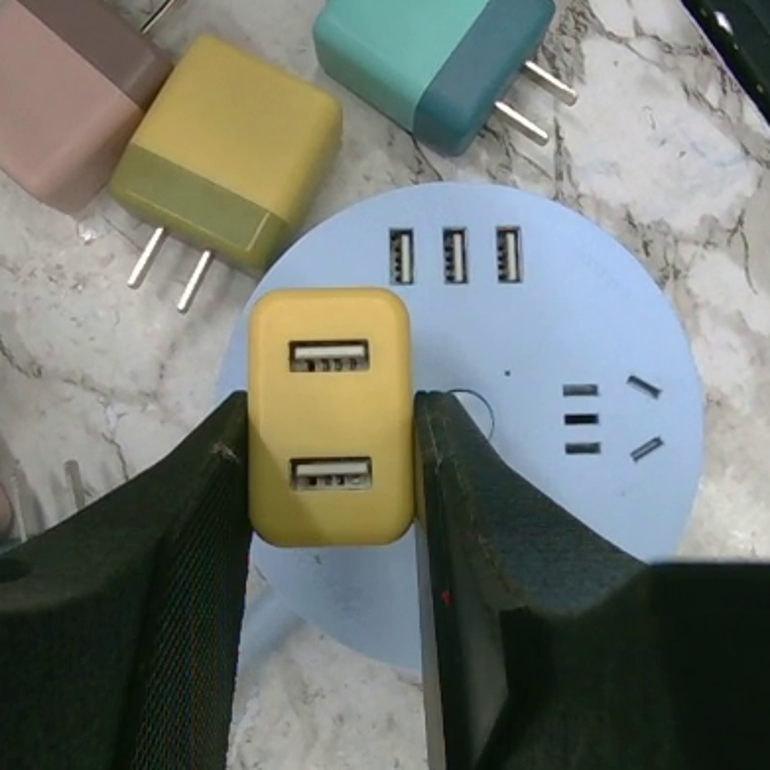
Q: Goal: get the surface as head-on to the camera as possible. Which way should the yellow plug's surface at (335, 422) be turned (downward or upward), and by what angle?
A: Turn it 3° upward.
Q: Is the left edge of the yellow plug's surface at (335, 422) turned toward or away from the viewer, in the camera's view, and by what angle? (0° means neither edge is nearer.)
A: 0°.
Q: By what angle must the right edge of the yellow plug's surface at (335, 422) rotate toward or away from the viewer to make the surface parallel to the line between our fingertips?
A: Turn it 3° toward the viewer.
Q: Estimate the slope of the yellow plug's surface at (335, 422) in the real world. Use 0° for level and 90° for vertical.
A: 2°.
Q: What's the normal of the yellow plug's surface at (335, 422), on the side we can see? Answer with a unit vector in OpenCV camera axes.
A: [0.06, 0.01, -1.00]
